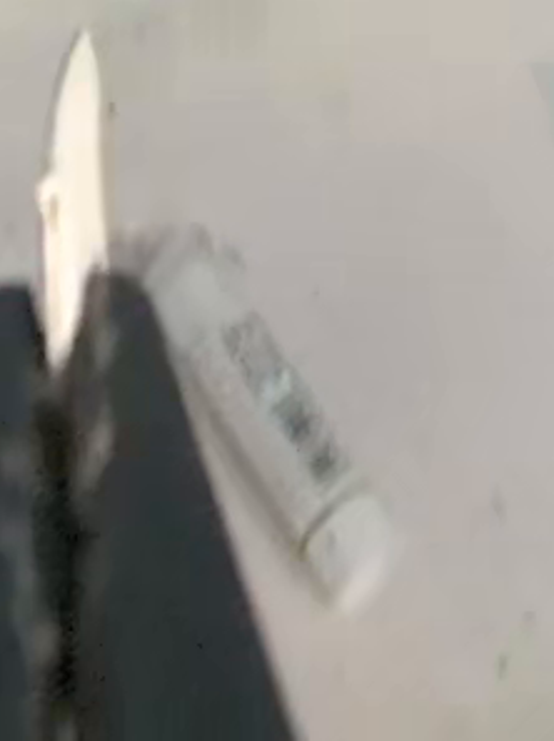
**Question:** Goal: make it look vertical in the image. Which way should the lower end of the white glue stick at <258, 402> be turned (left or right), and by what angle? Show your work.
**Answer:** Ends: lower <375, 588>; upper <151, 232>
Result: turn it 32° left

